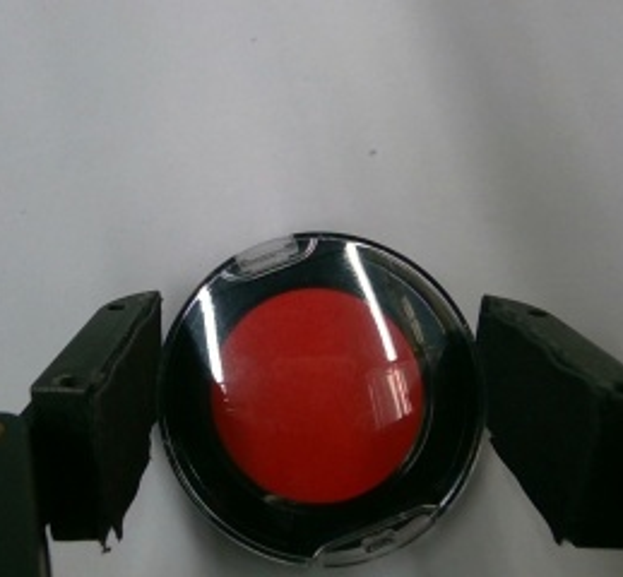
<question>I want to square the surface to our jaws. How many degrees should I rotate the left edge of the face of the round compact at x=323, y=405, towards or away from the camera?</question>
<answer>turn it 1 degree towards the camera</answer>
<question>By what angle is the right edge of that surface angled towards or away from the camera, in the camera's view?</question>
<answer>6 degrees away</answer>
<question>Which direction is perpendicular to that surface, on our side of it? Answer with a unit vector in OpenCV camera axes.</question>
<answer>(0.08, -0.19, -0.98)</answer>
